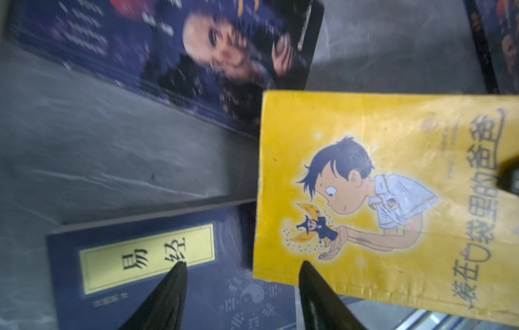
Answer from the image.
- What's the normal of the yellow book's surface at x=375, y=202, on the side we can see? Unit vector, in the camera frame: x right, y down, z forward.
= x=-0.01, y=0.01, z=-1.00
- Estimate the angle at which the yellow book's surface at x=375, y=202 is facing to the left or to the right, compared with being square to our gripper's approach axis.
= left by 7°
